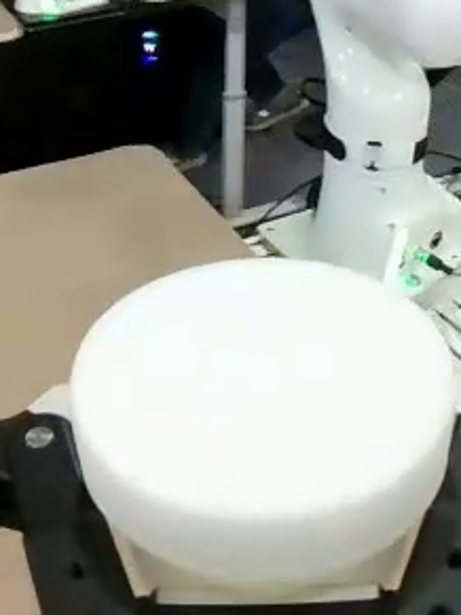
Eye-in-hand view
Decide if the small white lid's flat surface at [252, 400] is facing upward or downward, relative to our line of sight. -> up
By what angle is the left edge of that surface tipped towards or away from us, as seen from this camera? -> 5 deg away
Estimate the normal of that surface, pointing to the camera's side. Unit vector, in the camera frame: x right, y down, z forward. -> x=-0.07, y=-0.80, z=-0.60
